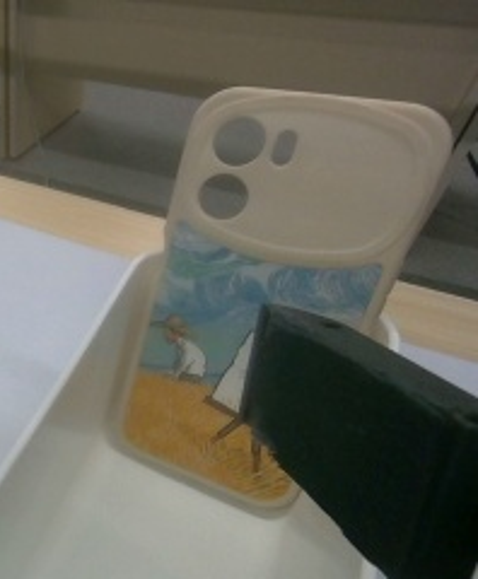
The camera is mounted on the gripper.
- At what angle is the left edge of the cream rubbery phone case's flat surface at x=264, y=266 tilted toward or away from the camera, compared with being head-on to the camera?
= Away by 4°
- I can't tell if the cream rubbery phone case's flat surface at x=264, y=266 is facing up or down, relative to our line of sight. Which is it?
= Down
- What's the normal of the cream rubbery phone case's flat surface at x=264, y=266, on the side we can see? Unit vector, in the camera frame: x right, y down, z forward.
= [-0.11, 0.26, -0.96]
